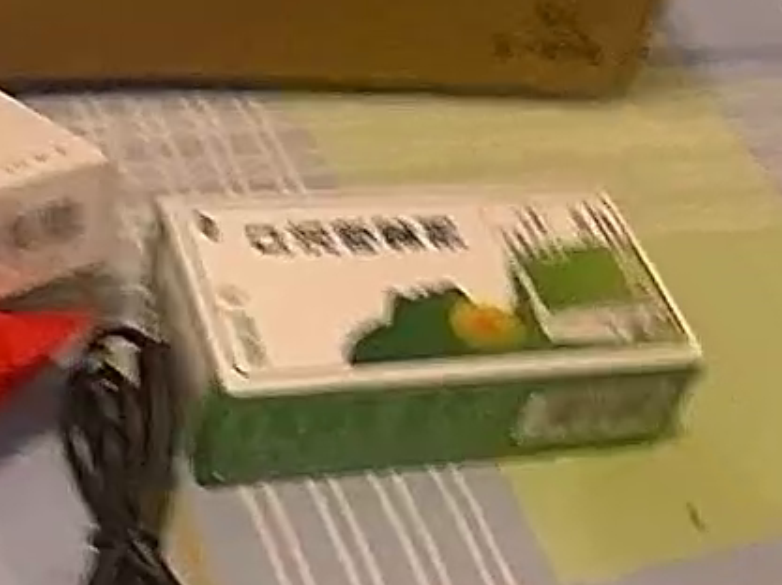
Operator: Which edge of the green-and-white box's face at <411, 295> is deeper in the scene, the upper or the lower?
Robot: The upper edge.
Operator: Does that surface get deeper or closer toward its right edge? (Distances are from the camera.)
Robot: Deeper.
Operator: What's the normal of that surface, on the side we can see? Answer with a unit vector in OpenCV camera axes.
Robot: x=0.27, y=-0.69, z=-0.68
